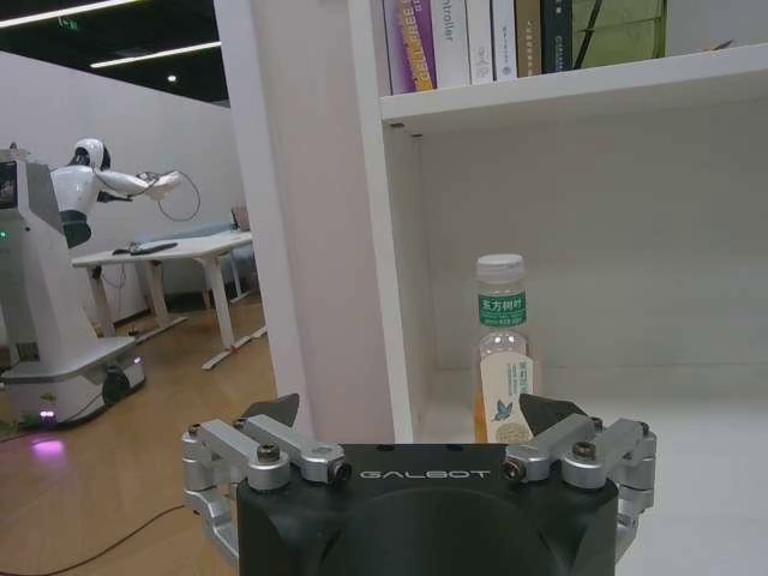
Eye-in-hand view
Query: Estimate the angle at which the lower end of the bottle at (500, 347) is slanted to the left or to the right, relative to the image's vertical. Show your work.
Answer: Ends: lower (498, 443); upper (501, 254)
Result: 1° to the left.
